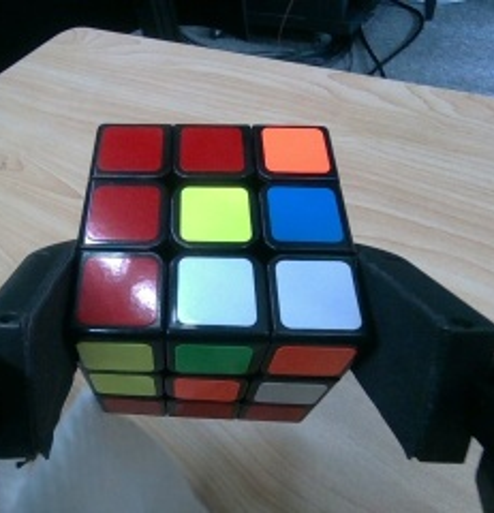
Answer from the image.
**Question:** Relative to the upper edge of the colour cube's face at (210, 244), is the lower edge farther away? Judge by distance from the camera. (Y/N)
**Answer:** N

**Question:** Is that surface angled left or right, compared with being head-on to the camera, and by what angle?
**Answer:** Right by 2°.

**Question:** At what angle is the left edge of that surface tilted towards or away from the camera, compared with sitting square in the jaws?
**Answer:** Away from the camera by 4°.

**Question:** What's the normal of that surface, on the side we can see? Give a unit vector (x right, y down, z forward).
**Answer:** x=0.10, y=-0.49, z=-0.86

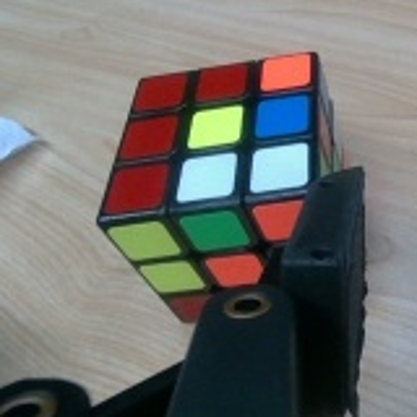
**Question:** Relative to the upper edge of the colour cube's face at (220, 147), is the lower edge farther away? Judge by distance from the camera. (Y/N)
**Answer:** N

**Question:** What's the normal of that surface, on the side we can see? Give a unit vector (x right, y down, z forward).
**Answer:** x=-0.35, y=-0.61, z=-0.71

